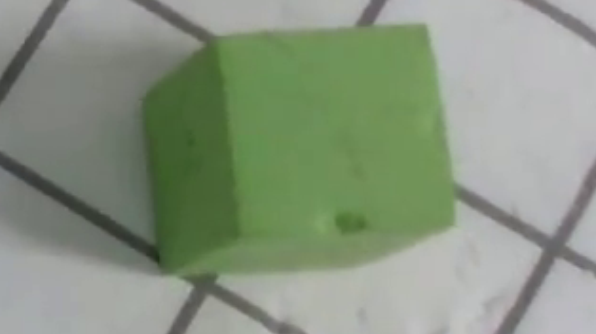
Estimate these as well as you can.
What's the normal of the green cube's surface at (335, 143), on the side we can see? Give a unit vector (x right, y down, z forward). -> [0.40, -0.24, -0.89]
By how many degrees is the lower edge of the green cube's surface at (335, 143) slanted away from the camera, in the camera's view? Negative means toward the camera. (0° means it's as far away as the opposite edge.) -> -16
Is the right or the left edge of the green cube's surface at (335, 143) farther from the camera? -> Right.
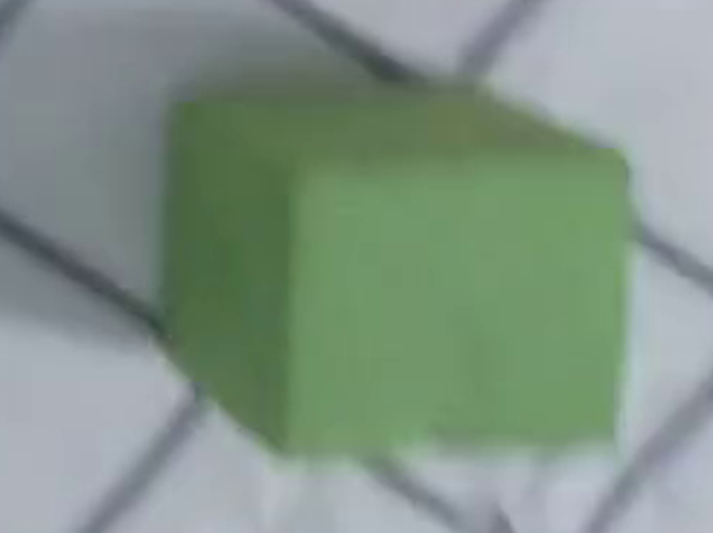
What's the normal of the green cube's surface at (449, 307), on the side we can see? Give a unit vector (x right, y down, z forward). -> [0.38, 0.30, -0.88]
